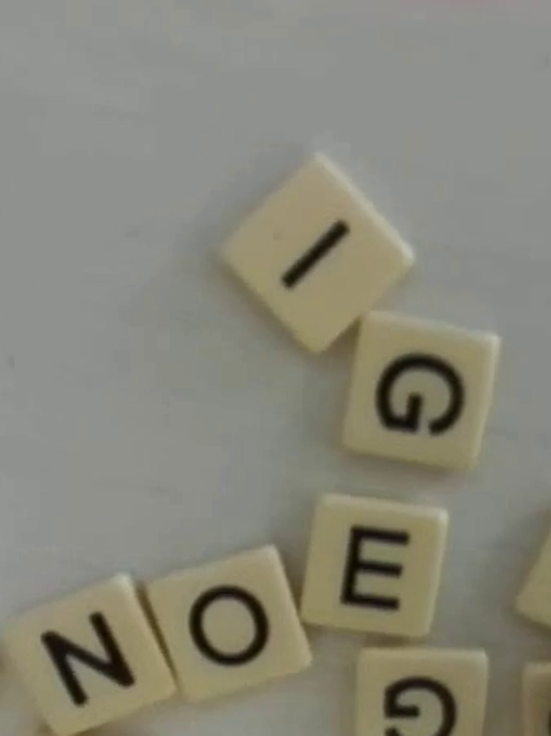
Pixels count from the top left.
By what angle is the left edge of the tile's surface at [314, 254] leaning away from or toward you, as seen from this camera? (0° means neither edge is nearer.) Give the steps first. Normal (right, down, forward): x=-0.05, y=0.09, z=-1.00
Result: Away from me by 1 deg
